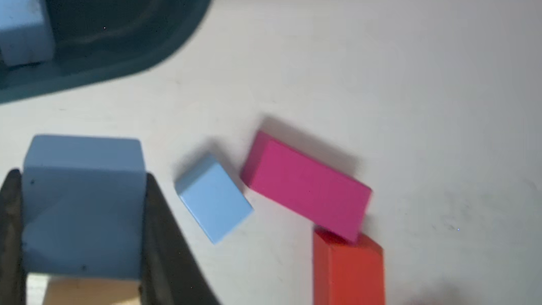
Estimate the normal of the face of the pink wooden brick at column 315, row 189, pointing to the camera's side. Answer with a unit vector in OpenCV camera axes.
[0.40, 0.26, -0.88]
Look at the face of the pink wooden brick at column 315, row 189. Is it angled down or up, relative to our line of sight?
down
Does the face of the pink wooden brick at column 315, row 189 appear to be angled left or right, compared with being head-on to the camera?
right
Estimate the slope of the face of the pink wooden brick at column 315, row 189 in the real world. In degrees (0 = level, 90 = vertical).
0 degrees
